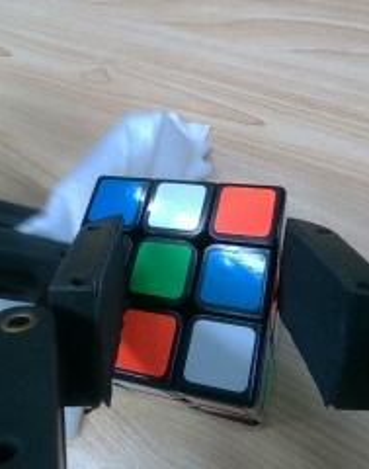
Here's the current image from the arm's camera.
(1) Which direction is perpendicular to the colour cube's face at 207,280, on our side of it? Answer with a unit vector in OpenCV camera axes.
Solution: [-0.20, -0.37, -0.91]
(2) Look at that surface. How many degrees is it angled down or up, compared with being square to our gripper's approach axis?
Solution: 40° up.
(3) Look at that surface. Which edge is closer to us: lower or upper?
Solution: The lower edge.
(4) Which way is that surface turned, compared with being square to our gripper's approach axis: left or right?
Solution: Left.
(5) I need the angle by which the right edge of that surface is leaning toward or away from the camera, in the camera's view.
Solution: 9° toward the camera.
